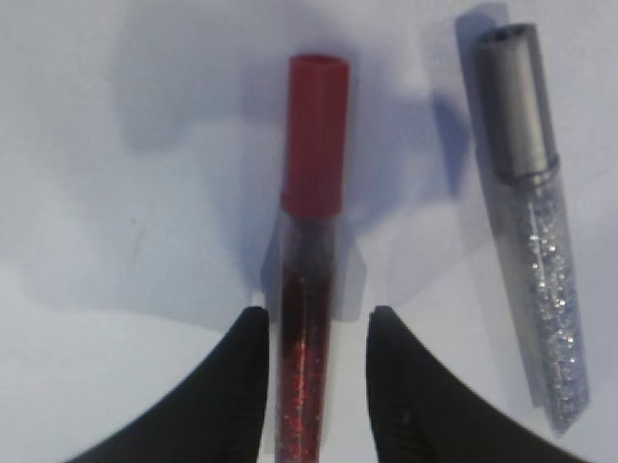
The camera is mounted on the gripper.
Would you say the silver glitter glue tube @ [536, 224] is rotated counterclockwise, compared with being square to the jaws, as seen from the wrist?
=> Yes.
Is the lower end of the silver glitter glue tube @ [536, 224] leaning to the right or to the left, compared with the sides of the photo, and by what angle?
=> Right by 11 deg.
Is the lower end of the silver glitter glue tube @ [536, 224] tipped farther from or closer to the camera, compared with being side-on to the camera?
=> Farther.
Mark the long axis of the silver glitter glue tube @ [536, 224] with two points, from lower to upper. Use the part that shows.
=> [577, 435] and [499, 28]
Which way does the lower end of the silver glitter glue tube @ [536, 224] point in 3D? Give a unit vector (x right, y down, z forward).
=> (0.37, 0.79, 0.48)
